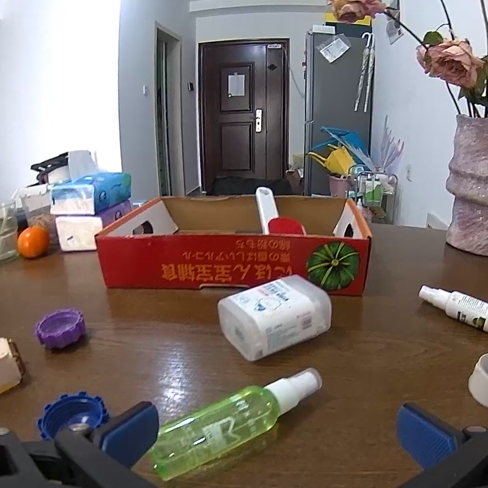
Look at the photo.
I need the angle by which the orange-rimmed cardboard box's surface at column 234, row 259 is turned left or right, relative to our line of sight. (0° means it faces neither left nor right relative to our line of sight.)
Left by 11 degrees.
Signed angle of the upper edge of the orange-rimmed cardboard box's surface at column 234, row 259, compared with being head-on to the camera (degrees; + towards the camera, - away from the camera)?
24
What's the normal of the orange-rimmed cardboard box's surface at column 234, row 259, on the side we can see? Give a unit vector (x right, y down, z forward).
(-0.16, 0.36, -0.92)
